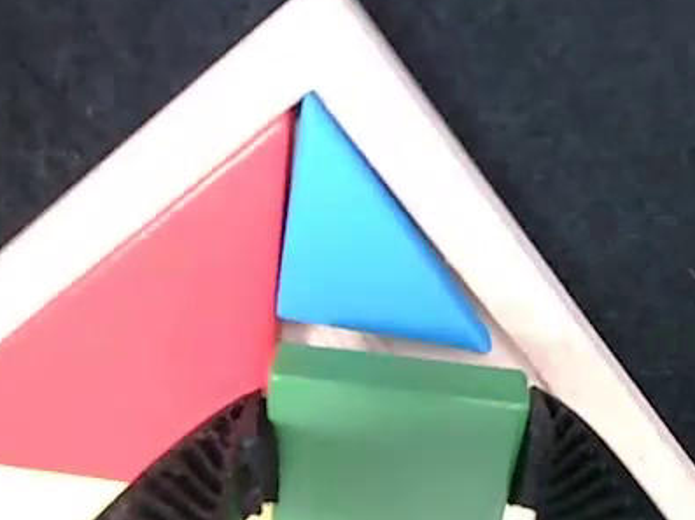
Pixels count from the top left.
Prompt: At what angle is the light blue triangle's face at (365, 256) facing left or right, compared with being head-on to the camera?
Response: Left by 5 degrees

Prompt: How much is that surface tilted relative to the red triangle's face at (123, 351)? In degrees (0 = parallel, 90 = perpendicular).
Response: 3 degrees

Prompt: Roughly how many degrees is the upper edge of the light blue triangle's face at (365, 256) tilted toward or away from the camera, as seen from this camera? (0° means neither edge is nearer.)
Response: Toward the camera by 24 degrees

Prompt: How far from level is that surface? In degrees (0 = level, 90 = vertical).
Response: 1 degree

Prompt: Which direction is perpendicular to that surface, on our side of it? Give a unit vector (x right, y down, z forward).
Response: x=-0.10, y=0.40, z=-0.91

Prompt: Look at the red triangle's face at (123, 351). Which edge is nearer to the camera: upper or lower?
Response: The upper edge

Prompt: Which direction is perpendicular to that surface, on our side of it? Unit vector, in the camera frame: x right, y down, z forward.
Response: x=-0.06, y=0.43, z=-0.90

